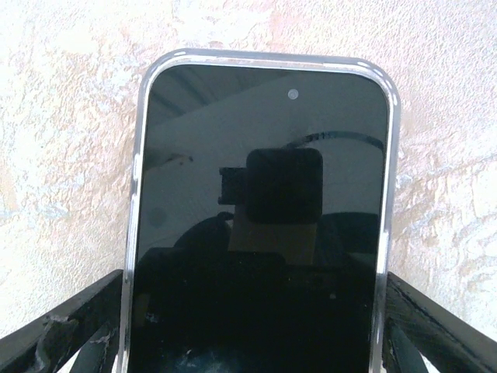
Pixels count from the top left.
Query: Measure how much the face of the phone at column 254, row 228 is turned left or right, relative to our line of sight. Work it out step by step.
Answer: Normal (right, down, forward): [0.00, -0.03, -1.00]
Result: right by 1°
